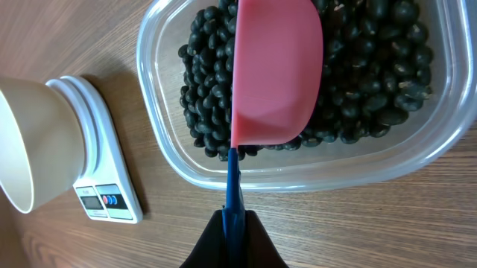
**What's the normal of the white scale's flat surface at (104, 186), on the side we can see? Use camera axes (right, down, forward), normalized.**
(-0.51, 0.31, -0.80)

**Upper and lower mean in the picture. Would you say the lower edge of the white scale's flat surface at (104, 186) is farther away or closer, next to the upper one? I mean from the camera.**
Farther away

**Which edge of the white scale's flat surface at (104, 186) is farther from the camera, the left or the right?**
Left

